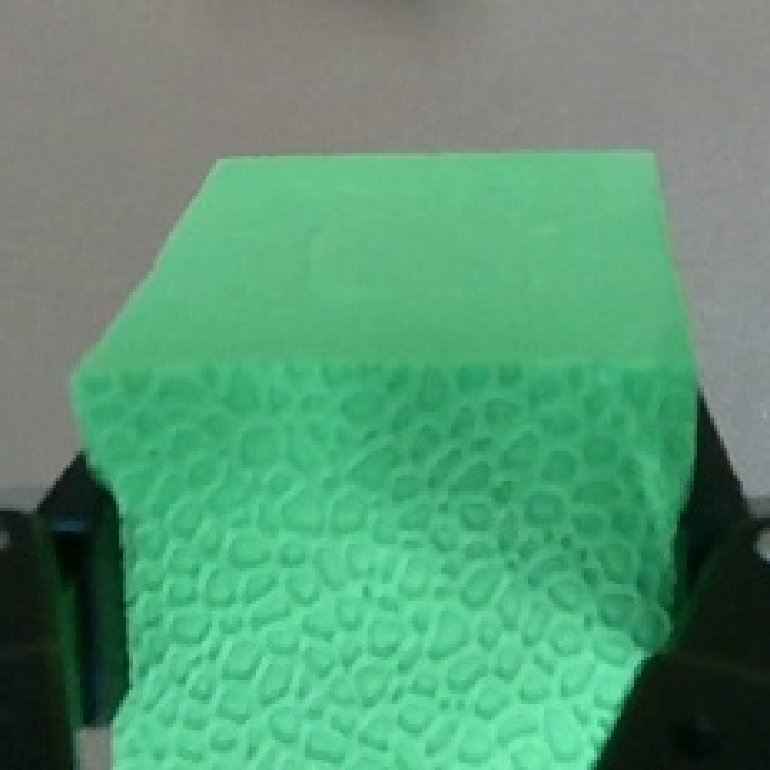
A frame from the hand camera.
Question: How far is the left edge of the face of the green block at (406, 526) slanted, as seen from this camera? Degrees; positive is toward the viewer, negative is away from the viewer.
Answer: -7

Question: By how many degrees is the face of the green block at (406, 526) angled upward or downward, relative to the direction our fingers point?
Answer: 2° downward

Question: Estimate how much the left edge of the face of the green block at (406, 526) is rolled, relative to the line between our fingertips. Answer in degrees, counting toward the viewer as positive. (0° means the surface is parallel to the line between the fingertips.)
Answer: -3

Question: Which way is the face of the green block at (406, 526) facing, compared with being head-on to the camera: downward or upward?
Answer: Downward

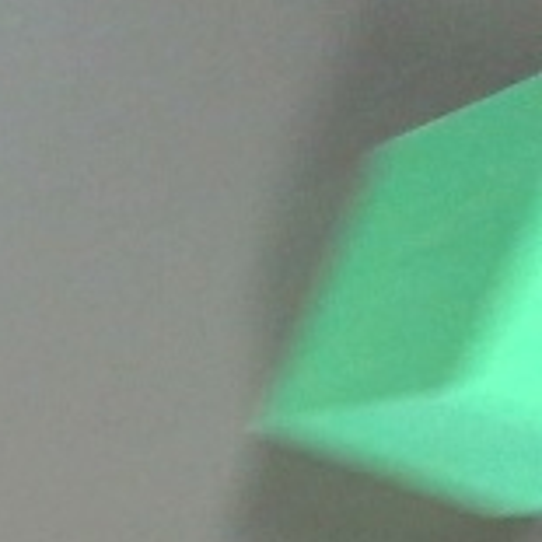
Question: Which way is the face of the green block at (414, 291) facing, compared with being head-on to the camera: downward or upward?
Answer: Upward

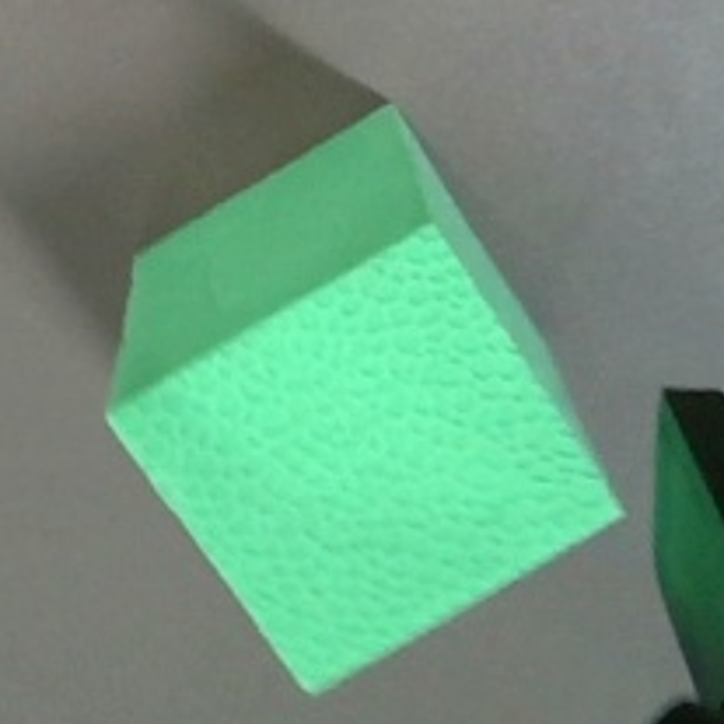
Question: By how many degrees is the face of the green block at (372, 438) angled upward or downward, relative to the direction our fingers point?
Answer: 5° downward

